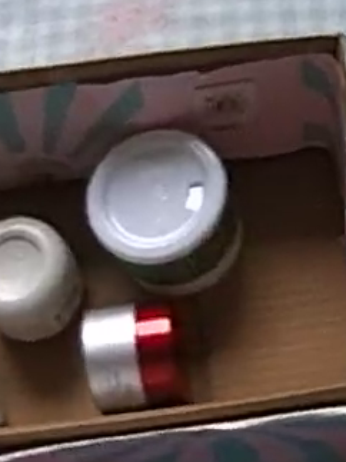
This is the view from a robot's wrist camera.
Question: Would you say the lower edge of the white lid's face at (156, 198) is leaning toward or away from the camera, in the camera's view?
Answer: toward the camera

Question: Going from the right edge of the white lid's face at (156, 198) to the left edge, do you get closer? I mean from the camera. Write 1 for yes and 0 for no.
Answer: 0

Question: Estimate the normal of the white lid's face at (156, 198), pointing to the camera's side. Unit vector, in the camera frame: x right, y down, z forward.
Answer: x=-0.23, y=-0.39, z=-0.89

